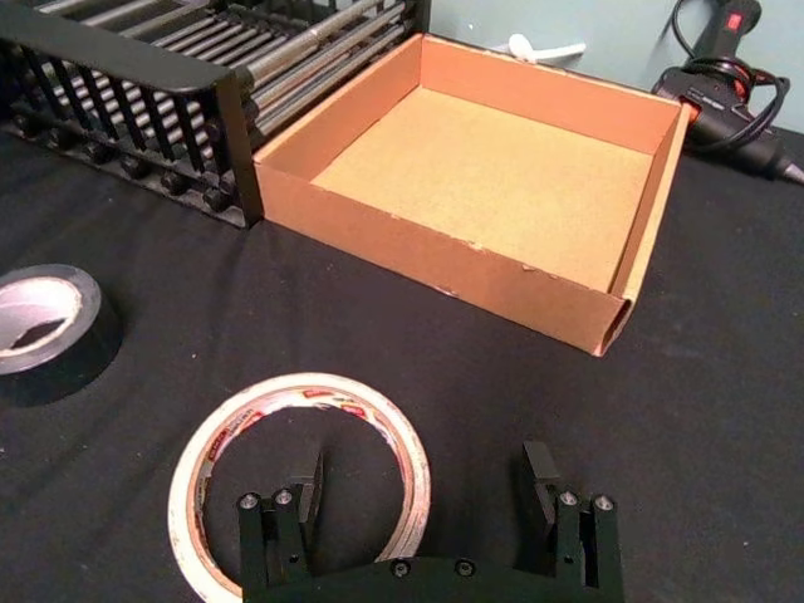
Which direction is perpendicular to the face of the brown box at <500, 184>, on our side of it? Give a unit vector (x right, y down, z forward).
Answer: (0.04, -0.66, -0.75)
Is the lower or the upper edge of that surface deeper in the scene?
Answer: the upper edge
